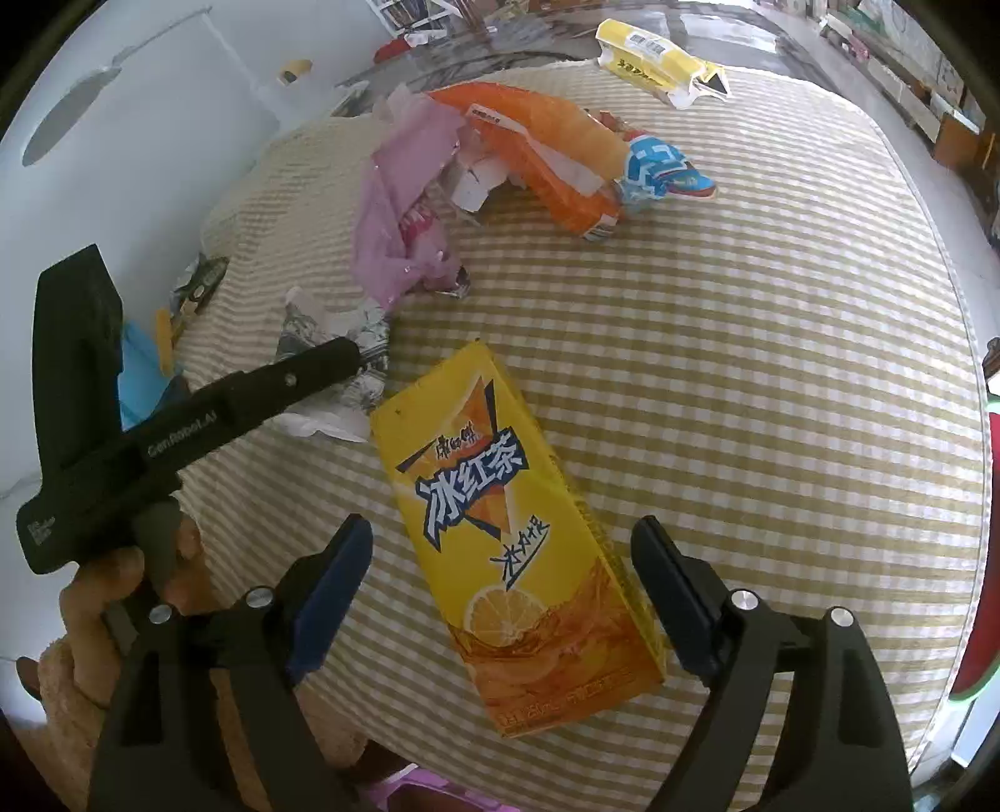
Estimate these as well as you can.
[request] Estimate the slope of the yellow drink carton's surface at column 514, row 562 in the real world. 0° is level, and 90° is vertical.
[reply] 2°
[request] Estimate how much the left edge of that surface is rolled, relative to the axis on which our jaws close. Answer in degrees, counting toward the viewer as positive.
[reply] -22
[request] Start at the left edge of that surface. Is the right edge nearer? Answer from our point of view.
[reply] yes
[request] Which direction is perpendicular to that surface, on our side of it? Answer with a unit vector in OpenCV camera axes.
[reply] (-0.37, -0.35, -0.86)
